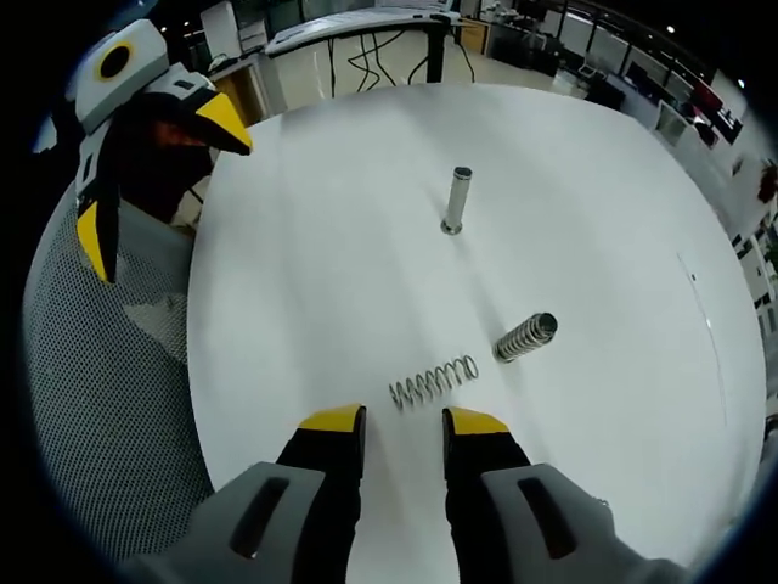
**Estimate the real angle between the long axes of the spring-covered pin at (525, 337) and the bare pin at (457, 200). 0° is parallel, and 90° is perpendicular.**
4°

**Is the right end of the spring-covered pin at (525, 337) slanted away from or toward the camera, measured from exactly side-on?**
toward

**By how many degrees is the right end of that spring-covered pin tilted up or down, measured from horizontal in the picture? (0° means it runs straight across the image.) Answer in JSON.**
{"direction": "up", "degrees": 30}

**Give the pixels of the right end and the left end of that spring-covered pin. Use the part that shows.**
(556, 319) and (494, 355)

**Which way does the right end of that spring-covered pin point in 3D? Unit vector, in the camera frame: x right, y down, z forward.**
[0.00, -0.42, -0.91]

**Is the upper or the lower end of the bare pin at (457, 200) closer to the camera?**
upper

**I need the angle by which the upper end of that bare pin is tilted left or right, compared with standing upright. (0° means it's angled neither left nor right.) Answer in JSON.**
{"direction": "none", "degrees": 0}

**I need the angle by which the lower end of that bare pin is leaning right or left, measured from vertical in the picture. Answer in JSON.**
{"direction": "left", "degrees": 13}

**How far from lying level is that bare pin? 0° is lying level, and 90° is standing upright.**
88°

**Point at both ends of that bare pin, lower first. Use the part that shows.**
(449, 234) and (464, 166)

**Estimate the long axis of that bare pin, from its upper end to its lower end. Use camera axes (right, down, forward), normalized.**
[0.06, 0.39, 0.92]

